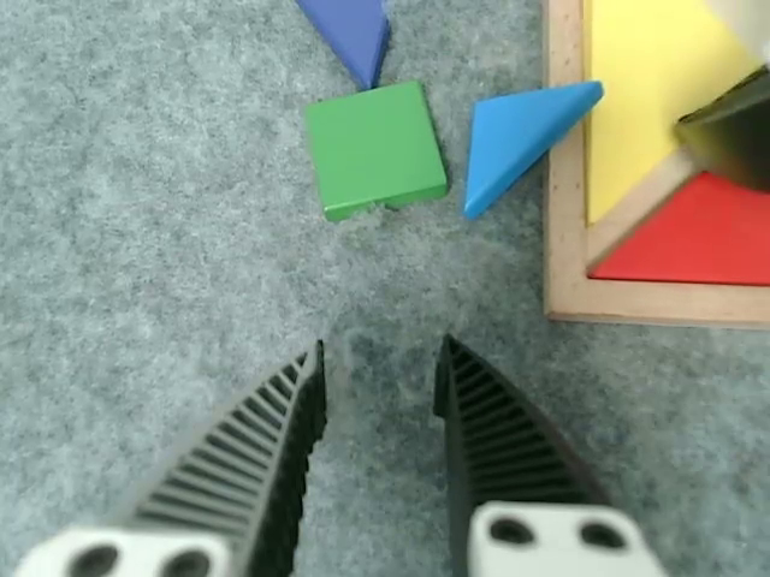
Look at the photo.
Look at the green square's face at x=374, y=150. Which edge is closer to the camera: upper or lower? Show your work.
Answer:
Normal (right, down, forward): [-0.10, -0.23, -0.97]
Result: Lower
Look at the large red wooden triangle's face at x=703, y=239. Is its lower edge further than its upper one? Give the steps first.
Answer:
Normal (right, down, forward): [-0.08, -0.22, -0.97]
Result: No
